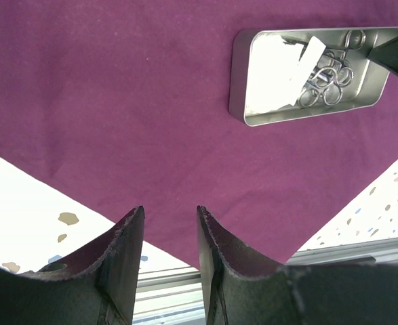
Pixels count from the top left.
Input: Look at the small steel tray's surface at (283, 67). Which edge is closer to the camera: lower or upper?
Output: upper
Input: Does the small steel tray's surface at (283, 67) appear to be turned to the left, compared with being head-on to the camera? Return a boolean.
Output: false
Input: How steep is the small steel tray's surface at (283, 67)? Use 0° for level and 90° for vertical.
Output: 2 degrees
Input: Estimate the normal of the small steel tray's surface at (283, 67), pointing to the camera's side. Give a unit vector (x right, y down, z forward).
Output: [0.43, 0.49, -0.76]
